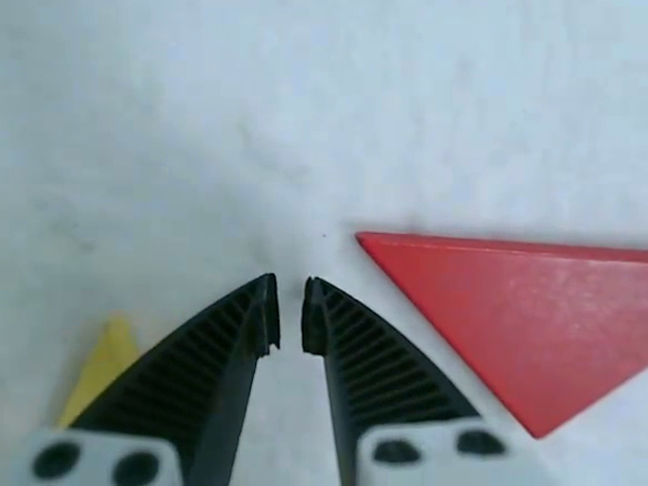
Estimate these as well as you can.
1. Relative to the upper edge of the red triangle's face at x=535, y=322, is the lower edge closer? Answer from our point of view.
no
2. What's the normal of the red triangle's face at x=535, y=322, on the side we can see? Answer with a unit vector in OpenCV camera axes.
(-0.04, 0.25, -0.97)
